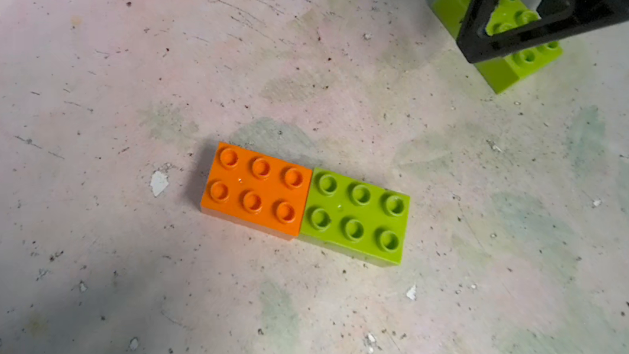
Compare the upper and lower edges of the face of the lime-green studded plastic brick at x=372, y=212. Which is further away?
upper
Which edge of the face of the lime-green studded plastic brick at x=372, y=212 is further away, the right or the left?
right
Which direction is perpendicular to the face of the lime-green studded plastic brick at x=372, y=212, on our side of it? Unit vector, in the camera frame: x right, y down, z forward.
x=0.22, y=-0.24, z=-0.95
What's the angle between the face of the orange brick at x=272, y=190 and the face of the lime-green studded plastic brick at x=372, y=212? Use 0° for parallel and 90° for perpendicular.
1°
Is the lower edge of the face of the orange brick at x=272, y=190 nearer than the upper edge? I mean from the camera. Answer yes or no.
yes
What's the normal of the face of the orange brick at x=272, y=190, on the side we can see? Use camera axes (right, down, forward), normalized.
x=0.20, y=-0.23, z=-0.95
